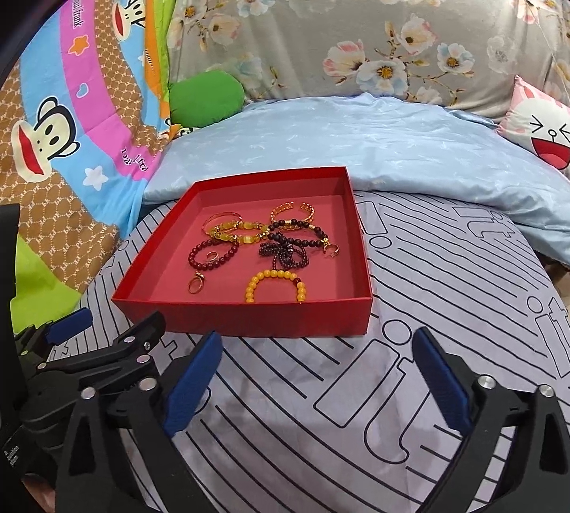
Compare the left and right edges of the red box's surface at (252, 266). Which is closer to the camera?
the right edge

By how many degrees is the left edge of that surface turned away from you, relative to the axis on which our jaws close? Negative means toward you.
4

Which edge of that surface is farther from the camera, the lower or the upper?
the upper edge

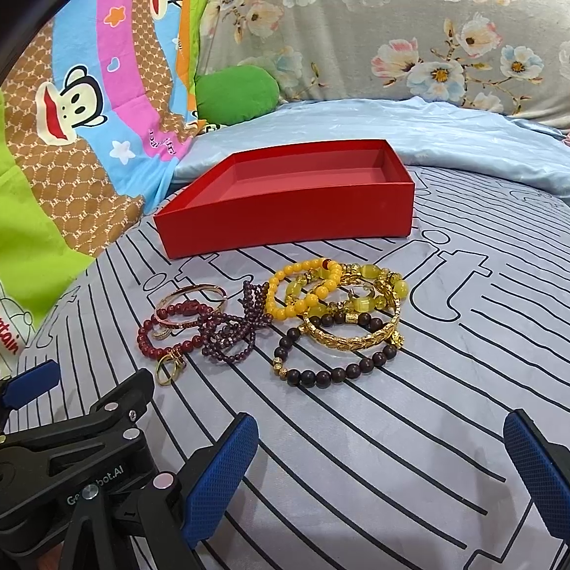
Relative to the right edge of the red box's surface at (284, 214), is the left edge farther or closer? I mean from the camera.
farther

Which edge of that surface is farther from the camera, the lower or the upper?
the lower edge

